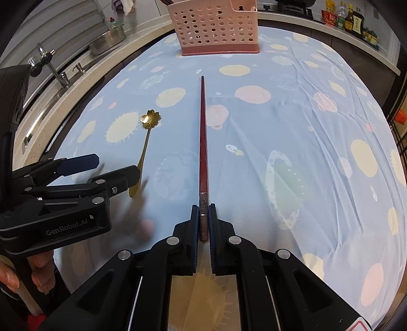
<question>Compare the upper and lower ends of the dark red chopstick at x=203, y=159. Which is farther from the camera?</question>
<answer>upper</answer>
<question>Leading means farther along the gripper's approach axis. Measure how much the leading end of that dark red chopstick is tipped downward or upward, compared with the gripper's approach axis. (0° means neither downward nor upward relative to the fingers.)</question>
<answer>45 deg up</answer>
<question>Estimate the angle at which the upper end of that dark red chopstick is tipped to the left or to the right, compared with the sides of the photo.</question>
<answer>1 deg left</answer>
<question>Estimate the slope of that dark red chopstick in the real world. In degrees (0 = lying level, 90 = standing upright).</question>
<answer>2 deg</answer>
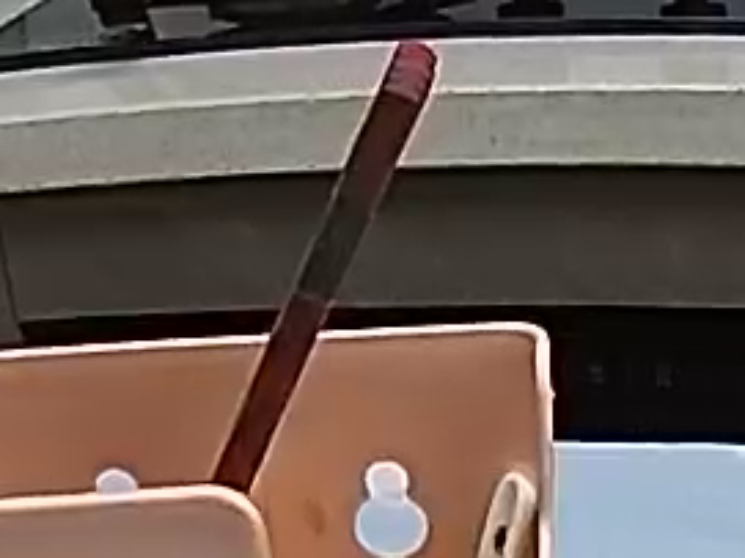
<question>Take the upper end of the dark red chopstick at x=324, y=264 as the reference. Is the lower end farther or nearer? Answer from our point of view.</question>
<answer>farther</answer>
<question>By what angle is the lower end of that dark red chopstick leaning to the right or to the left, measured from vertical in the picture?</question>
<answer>24 deg left</answer>
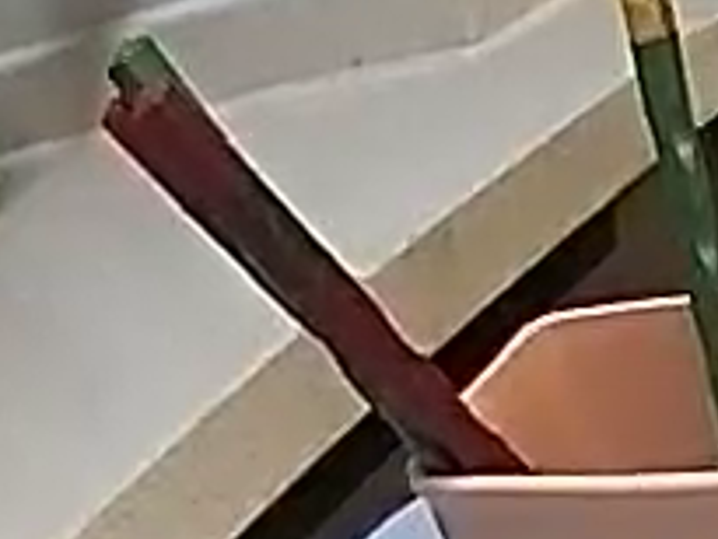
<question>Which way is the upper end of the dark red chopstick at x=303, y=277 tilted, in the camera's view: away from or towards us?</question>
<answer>towards</answer>
